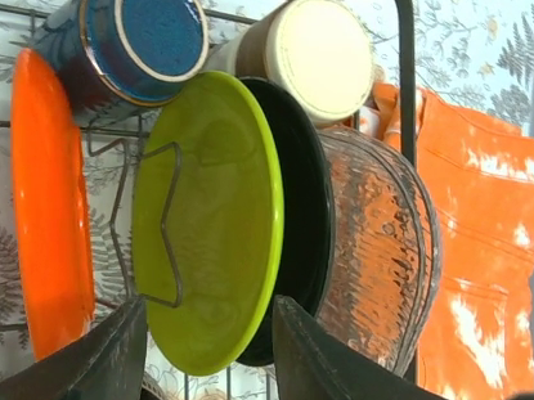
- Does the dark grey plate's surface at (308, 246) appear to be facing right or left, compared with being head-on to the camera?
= left
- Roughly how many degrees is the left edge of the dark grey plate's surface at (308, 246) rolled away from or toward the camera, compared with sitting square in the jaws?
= 27° away
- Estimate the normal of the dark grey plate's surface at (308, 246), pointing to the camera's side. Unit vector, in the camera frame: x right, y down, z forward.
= (-0.36, -0.02, -0.93)
